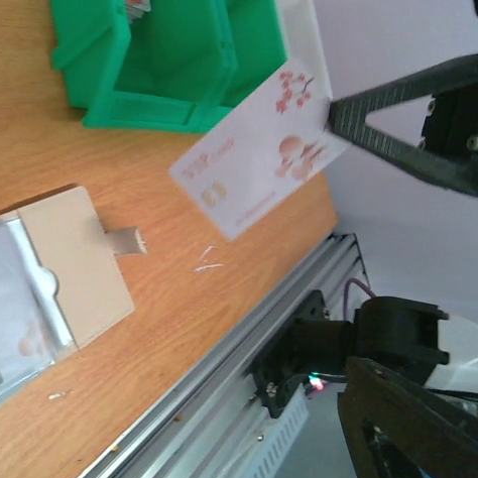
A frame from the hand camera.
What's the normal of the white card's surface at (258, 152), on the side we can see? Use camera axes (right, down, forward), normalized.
(0.15, 0.29, -0.94)
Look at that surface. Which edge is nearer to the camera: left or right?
Left
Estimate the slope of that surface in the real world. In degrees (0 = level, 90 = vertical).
54 degrees
